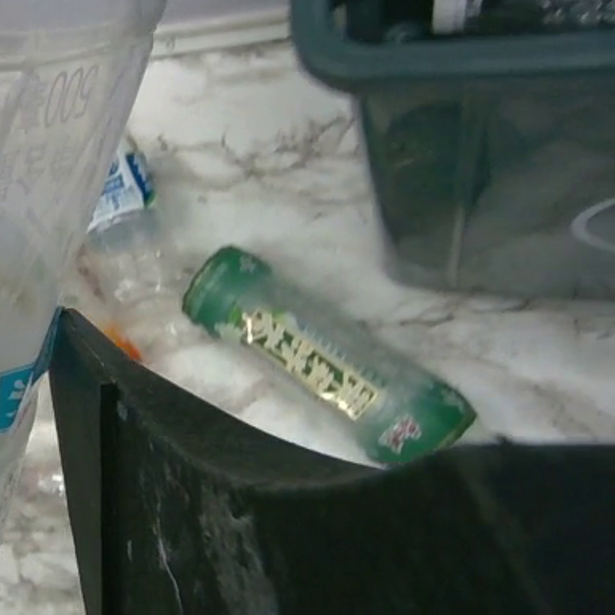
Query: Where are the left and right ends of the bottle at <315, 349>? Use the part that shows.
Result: <200, 268> and <452, 446>
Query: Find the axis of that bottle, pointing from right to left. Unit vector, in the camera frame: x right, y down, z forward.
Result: [-0.79, -0.58, 0.19]
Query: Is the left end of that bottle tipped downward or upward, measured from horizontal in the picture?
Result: upward
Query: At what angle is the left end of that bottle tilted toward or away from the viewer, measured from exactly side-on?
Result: 9 degrees away from the viewer
